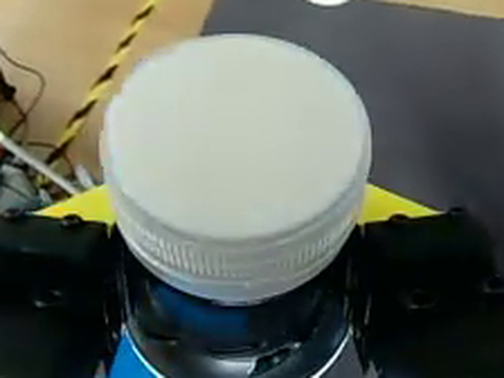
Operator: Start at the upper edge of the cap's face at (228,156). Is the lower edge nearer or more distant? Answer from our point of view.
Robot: Nearer.
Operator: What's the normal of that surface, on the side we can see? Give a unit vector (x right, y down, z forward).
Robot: [0.01, -0.38, -0.93]
